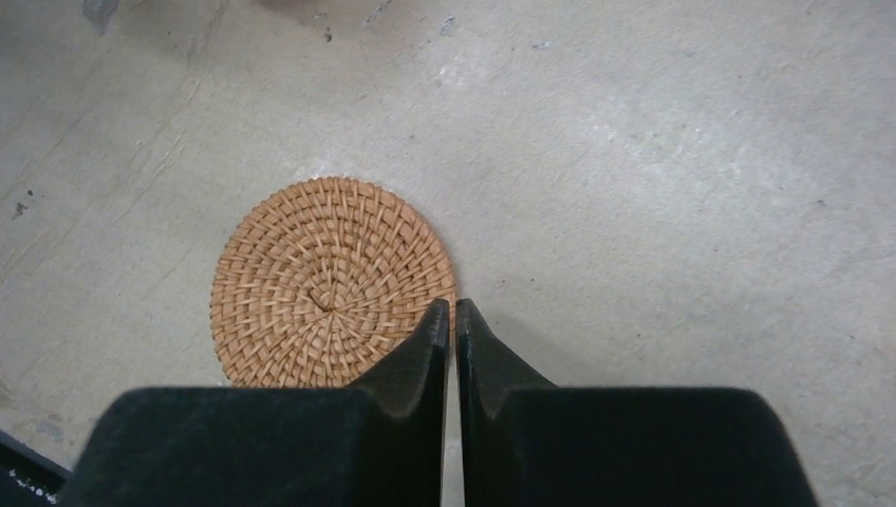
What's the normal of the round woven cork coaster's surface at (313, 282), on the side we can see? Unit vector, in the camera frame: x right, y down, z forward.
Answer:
(-0.14, -0.05, -0.99)
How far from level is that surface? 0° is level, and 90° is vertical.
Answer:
1 deg
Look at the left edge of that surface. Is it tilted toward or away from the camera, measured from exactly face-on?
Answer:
away
